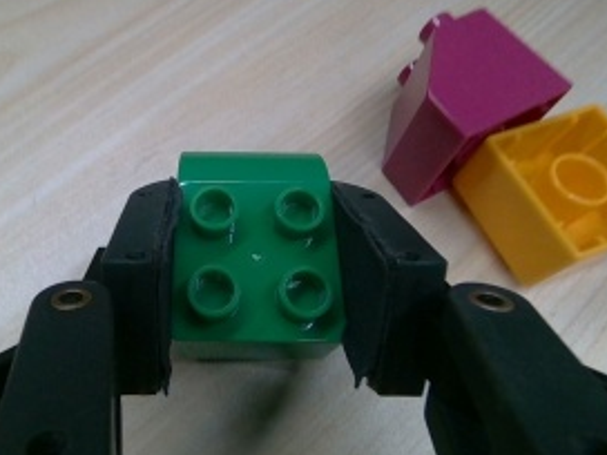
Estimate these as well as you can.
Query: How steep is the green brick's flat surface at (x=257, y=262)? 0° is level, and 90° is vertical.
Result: 1 degree
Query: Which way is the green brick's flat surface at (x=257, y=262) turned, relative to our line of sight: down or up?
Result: Up
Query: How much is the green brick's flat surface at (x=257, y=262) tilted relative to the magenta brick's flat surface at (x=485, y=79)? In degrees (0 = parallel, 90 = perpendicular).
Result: 3 degrees
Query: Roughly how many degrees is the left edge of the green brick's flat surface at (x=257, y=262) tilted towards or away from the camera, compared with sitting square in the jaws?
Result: 1 degree towards the camera
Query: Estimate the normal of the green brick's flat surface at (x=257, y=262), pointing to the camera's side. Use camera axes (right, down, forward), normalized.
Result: (0.19, -0.42, -0.89)
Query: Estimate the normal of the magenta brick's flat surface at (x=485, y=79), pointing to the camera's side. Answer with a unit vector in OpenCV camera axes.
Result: (0.16, -0.40, -0.91)
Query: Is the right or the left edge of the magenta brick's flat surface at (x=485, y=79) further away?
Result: The right edge
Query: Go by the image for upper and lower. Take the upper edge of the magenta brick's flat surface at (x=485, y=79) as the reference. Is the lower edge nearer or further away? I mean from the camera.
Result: Nearer
